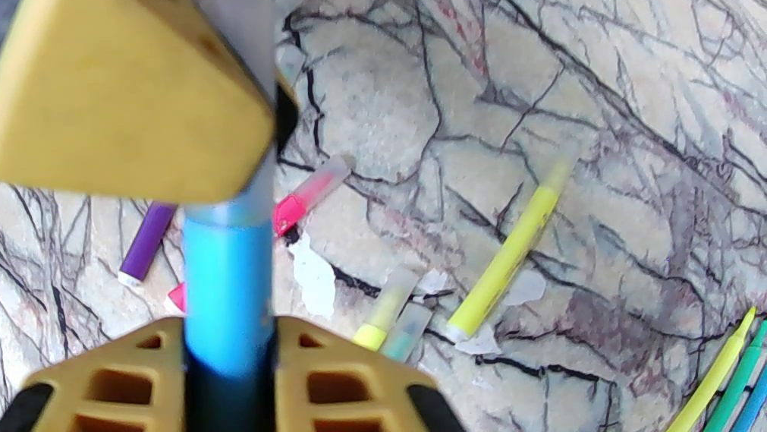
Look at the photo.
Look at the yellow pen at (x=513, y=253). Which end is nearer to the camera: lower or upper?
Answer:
The lower end.
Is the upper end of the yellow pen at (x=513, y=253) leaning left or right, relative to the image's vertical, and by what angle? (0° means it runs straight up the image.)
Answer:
33 degrees right.
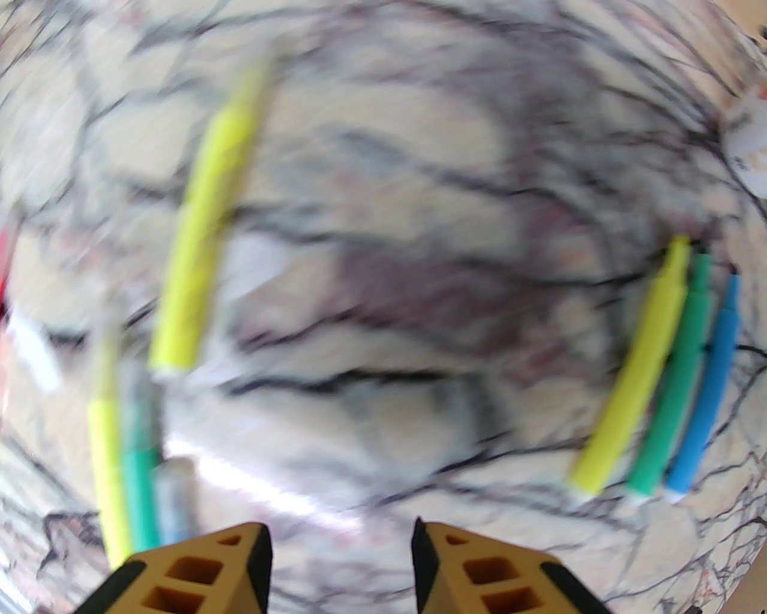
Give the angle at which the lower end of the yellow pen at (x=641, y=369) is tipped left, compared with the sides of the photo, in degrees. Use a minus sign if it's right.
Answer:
23
